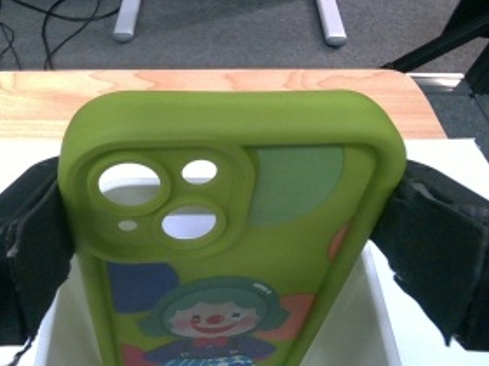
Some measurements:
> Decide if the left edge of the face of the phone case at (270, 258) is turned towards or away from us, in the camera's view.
towards us
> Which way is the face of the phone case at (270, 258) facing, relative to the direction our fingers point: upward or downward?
downward
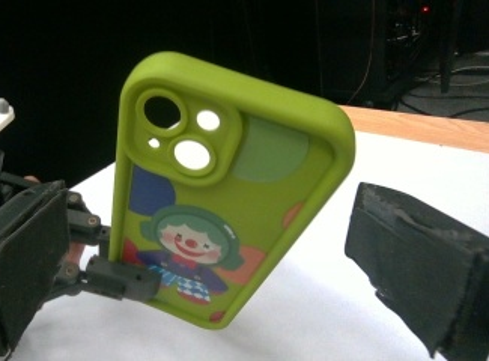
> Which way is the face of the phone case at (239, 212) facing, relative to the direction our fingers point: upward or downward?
downward
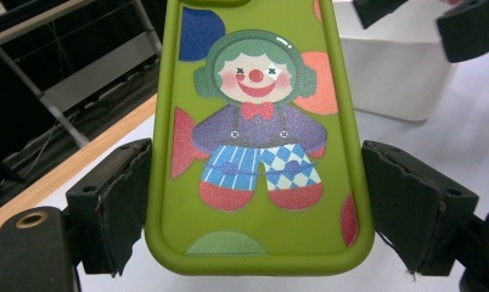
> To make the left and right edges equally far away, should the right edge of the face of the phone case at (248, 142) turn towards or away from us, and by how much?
turn it 5° towards us
